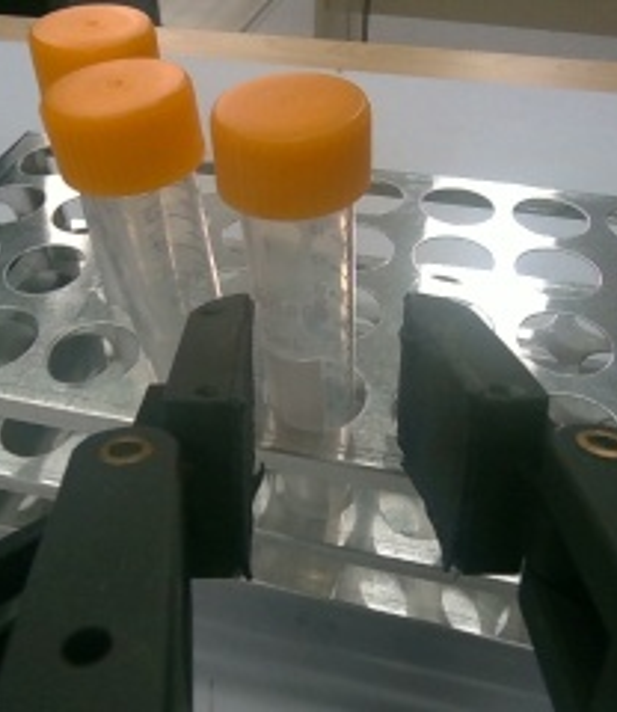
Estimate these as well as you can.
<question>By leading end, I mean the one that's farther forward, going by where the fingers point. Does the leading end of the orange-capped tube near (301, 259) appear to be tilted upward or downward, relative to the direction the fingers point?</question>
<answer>Down</answer>
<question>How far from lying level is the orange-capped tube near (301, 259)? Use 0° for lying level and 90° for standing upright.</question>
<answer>85 deg</answer>
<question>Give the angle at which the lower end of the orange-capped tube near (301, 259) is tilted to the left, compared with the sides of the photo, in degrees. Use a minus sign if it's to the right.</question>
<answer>-5</answer>
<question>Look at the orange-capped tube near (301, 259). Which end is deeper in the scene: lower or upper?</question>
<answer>Lower</answer>
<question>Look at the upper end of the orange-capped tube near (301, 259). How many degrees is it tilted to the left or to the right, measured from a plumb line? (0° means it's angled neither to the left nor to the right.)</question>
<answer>Left by 4 deg</answer>
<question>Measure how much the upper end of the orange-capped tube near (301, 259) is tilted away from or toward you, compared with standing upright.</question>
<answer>Toward by 3 deg</answer>
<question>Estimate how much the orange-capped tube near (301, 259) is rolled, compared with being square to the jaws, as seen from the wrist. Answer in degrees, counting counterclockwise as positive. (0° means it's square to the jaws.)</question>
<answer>7</answer>
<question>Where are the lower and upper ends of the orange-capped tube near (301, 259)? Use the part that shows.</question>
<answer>(316, 432) and (285, 74)</answer>
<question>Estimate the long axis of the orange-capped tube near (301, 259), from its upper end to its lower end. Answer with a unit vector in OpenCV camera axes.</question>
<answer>x=0.06, y=0.65, z=0.76</answer>
